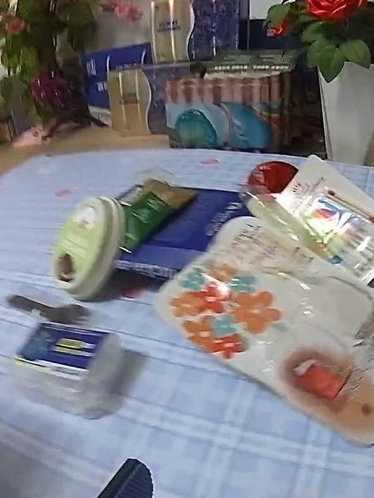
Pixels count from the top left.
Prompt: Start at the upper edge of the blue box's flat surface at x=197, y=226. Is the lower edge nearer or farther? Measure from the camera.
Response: nearer

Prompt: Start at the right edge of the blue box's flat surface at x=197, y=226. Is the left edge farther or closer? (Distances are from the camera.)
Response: farther

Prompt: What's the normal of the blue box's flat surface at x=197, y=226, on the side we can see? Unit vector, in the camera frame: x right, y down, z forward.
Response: (-0.15, -0.86, -0.49)

